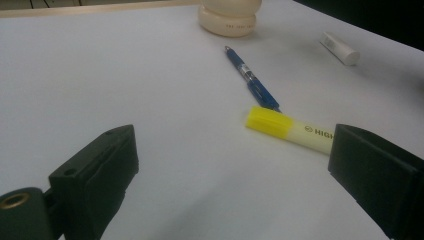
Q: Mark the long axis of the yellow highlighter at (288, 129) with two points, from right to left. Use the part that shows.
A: (333, 145) and (249, 114)
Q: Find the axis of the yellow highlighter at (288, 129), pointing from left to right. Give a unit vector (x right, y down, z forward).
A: [0.92, 0.35, -0.15]
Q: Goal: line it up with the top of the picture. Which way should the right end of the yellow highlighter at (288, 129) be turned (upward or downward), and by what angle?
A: turn it up by 20 degrees
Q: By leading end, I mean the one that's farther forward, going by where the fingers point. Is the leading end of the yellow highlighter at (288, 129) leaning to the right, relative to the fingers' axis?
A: no
